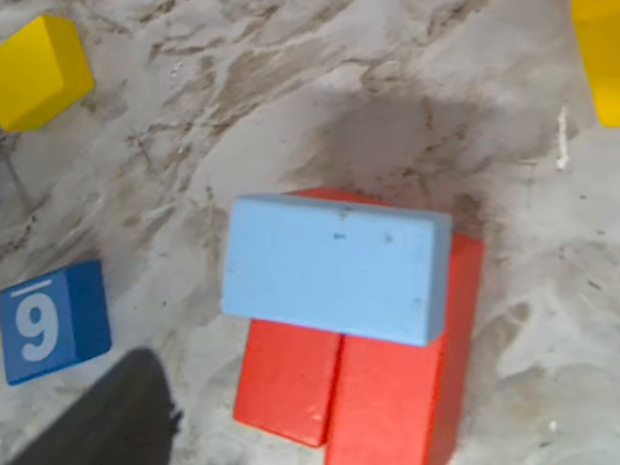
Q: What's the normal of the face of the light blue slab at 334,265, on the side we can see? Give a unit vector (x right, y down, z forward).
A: (-0.48, 0.09, -0.87)
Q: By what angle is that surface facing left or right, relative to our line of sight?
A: 27 degrees left
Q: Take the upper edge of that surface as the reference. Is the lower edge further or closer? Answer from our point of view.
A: further
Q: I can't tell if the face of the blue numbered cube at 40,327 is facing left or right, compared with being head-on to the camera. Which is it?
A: left
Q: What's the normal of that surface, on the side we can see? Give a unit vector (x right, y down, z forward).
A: (-0.48, 0.09, -0.87)
